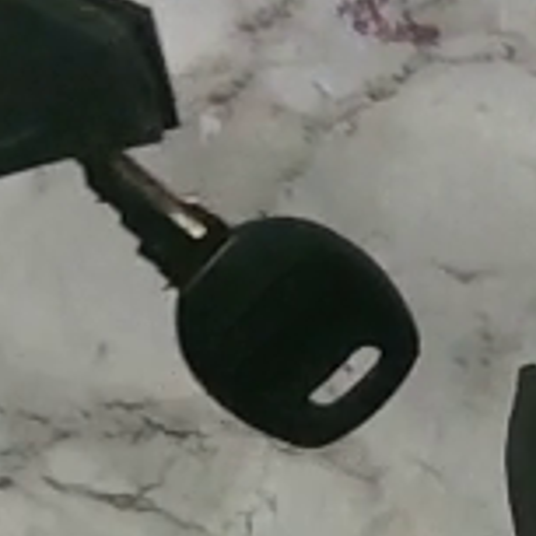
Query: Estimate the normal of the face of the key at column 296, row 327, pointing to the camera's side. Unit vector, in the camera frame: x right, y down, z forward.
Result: [0.15, 0.30, -0.94]
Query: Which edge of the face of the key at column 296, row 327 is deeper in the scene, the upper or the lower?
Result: Lower
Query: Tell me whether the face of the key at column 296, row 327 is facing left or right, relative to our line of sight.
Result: Right
